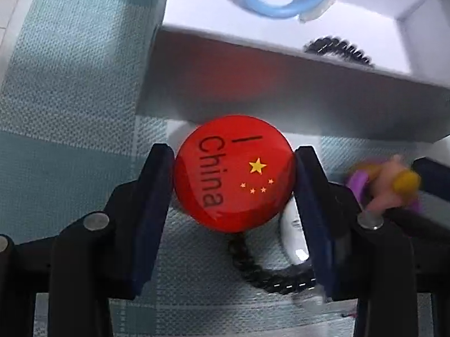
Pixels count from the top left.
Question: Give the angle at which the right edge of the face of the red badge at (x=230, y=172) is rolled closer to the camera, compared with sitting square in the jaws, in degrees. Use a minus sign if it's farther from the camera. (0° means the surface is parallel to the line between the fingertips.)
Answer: 7

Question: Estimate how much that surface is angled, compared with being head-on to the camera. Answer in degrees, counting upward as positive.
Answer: 22

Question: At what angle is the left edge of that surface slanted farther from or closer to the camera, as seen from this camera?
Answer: 7 deg farther from the camera

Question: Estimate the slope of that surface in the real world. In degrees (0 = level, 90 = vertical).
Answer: 27 deg

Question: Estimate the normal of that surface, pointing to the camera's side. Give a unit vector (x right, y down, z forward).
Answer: [-0.13, -0.39, -0.91]

